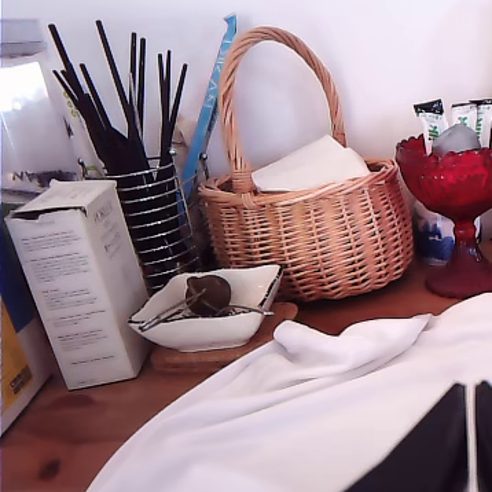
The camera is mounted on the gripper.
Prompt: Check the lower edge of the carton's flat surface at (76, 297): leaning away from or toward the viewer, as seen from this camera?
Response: Away from the viewer

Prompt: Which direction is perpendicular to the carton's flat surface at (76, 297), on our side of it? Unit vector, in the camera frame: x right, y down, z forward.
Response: [-0.05, 0.30, -0.95]

